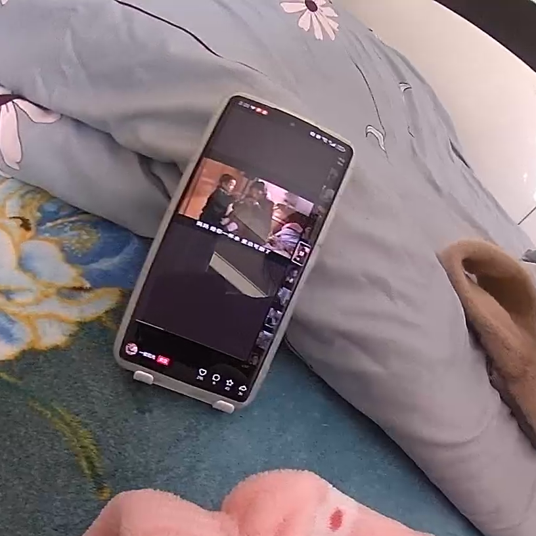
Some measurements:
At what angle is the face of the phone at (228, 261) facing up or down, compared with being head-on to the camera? up by 5 degrees
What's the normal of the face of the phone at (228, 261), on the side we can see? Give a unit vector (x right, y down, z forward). (0.21, -0.06, -0.98)
